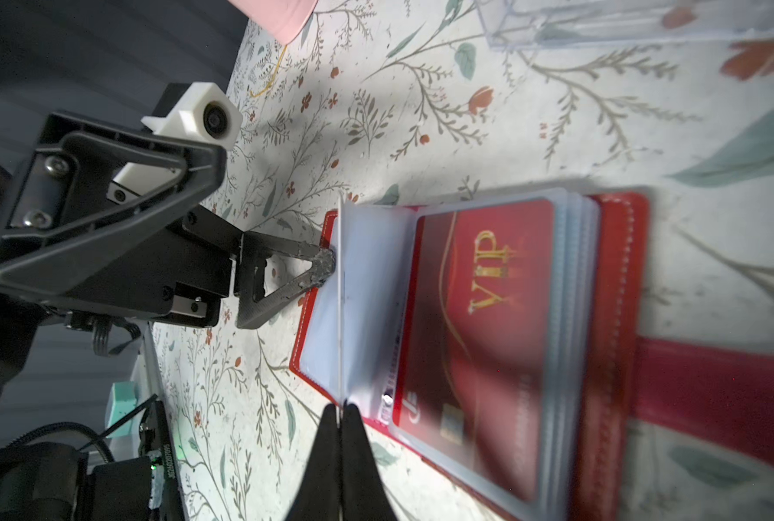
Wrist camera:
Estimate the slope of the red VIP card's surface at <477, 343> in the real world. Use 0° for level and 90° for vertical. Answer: 2 degrees
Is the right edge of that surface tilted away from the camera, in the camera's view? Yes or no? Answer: no
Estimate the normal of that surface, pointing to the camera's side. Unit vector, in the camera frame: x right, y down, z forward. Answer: x=-0.65, y=-0.21, z=-0.73
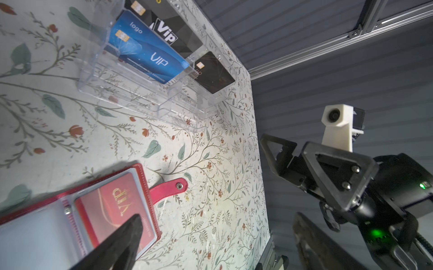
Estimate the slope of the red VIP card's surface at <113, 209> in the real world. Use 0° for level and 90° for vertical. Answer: 1 degree
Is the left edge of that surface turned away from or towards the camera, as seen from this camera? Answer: towards
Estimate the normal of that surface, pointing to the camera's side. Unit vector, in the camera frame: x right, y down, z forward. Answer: x=0.84, y=-0.15, z=-0.53
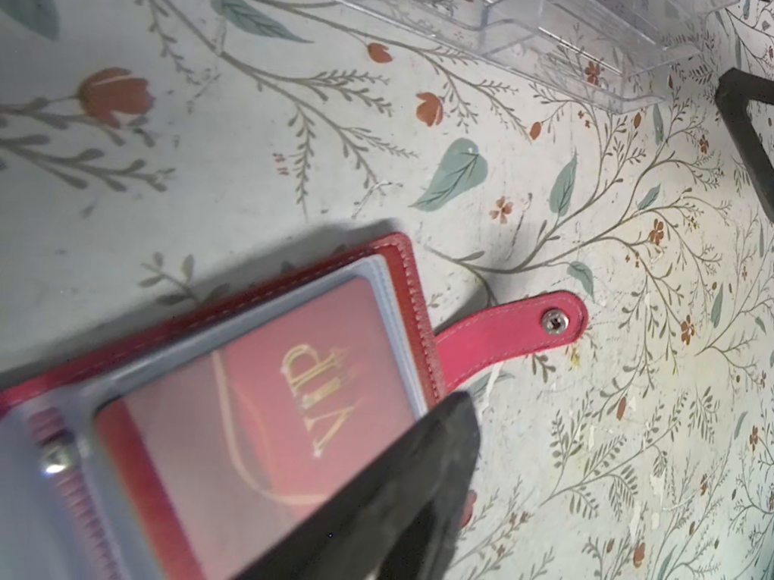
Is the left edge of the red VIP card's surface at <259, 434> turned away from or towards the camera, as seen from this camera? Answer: towards
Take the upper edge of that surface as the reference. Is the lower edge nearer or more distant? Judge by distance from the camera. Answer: more distant
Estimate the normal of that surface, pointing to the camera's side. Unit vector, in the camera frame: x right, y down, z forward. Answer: x=0.52, y=0.10, z=-0.85
